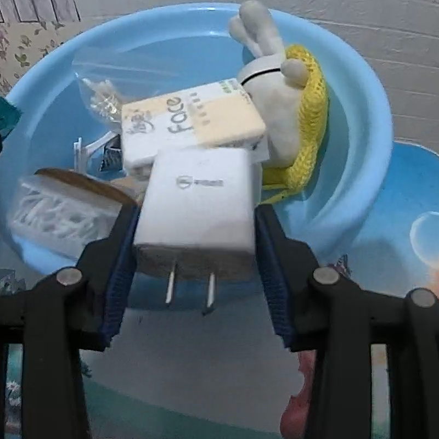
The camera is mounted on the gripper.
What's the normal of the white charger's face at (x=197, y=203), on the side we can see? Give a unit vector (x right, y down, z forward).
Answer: [0.01, -0.55, -0.84]
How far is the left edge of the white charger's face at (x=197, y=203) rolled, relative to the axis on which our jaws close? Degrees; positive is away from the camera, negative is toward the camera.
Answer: 3
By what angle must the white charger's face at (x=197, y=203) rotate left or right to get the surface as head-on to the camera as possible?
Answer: Turn it right by 3°.
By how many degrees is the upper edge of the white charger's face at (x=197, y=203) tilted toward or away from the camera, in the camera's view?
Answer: Away by 36°.
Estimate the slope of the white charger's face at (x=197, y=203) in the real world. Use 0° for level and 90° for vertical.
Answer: 4°.
